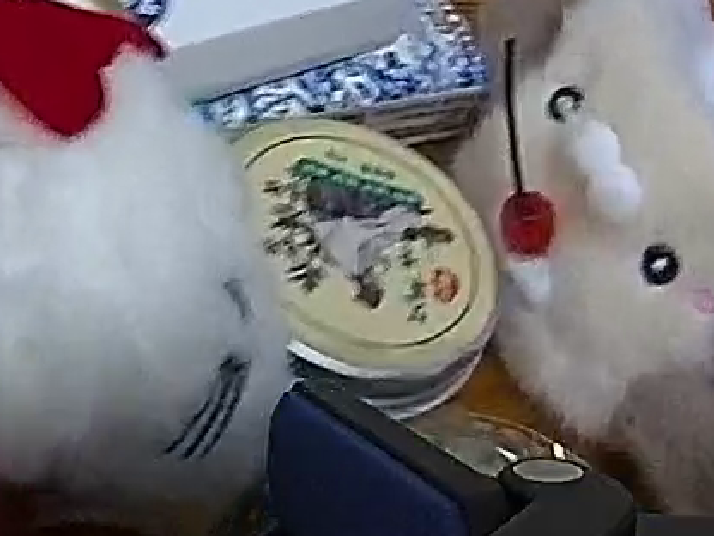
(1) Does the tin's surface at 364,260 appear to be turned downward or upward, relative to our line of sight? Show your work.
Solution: Normal (right, down, forward): [0.38, -0.59, -0.71]
Result: up
